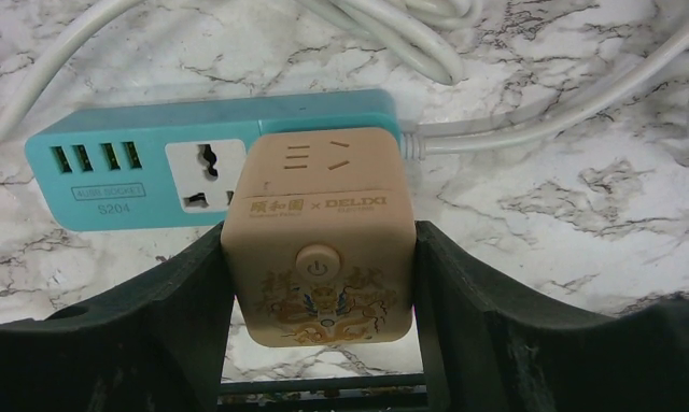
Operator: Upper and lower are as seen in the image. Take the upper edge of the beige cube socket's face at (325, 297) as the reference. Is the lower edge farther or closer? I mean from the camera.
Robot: farther
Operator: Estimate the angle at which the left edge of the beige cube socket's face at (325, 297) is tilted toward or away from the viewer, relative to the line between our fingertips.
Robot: 1 degree toward
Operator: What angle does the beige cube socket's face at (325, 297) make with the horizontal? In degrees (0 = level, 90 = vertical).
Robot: 7 degrees
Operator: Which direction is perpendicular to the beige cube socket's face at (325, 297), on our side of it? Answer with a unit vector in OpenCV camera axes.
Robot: [0.01, 0.55, -0.84]
